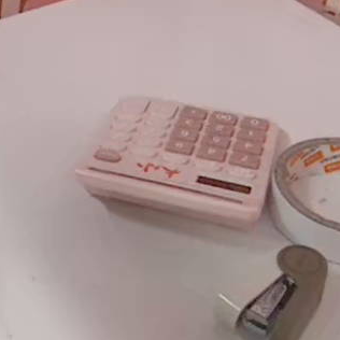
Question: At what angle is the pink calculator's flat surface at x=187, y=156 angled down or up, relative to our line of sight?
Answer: up by 58 degrees

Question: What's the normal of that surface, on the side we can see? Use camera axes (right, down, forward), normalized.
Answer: (0.11, -0.84, -0.54)

